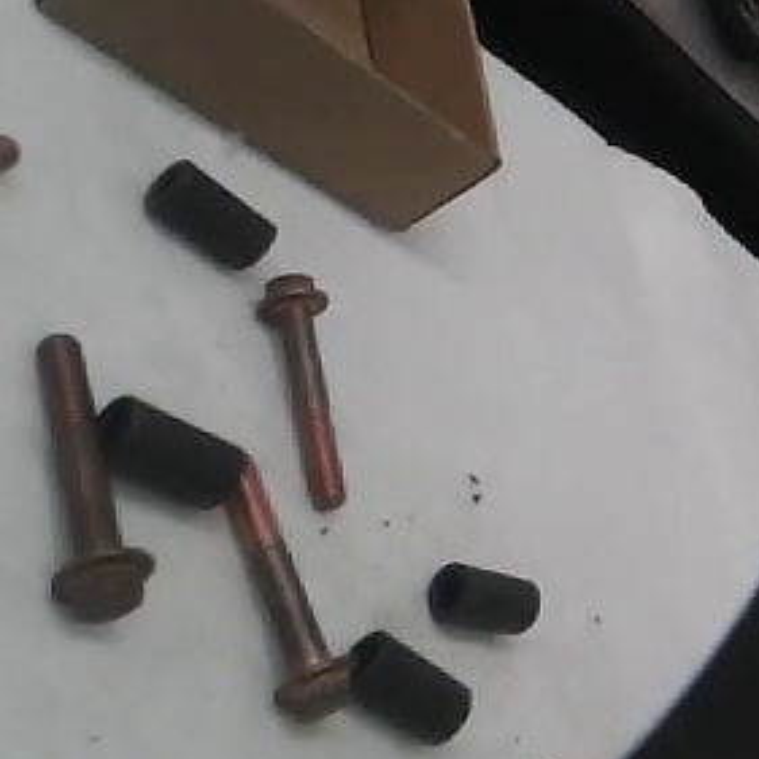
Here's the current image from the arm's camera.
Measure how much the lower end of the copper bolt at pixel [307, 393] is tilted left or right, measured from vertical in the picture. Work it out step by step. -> Ends: lower [331, 511]; upper [284, 276]
Result: 11° right
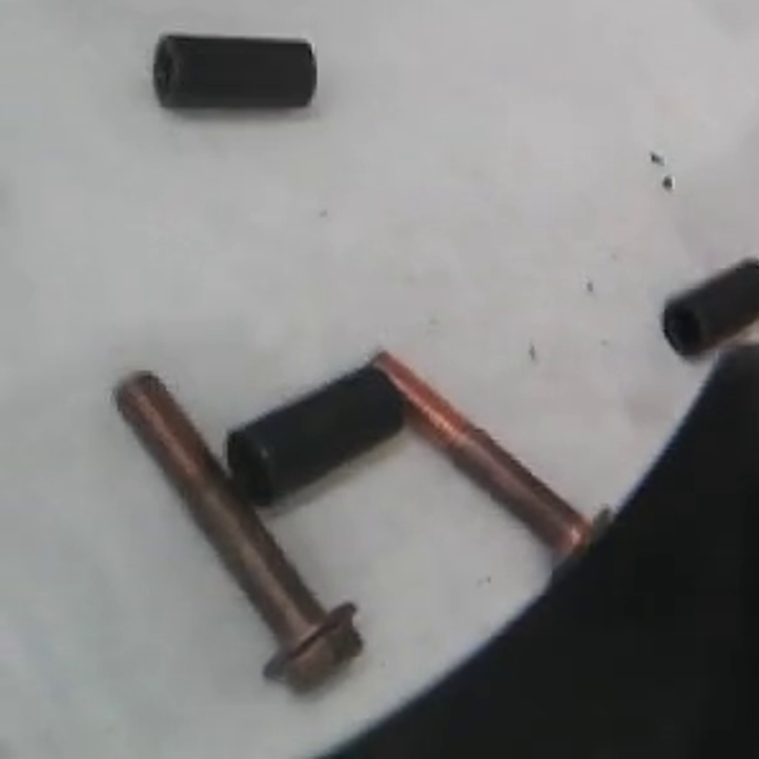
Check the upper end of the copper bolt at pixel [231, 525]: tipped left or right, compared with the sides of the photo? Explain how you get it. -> Ends: upper [129, 377]; lower [335, 674]
Result: left
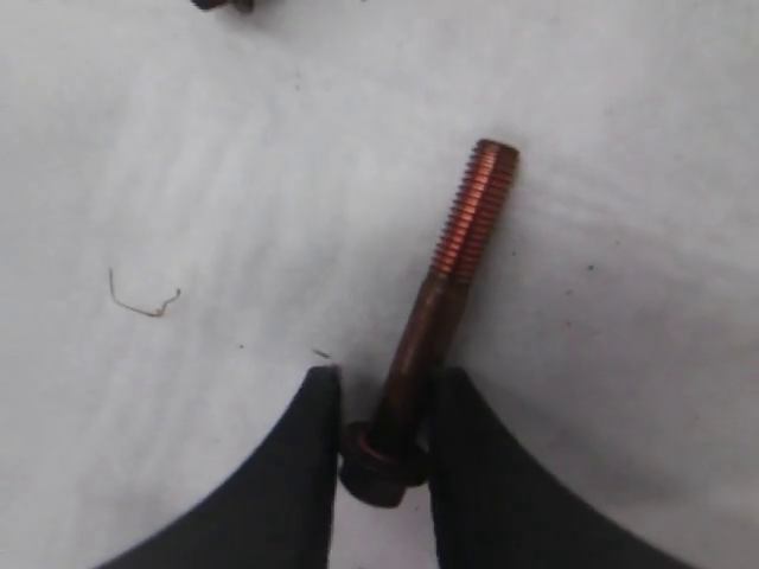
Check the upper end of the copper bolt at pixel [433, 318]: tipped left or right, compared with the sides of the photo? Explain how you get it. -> Ends: upper [499, 143]; lower [365, 502]
Result: right
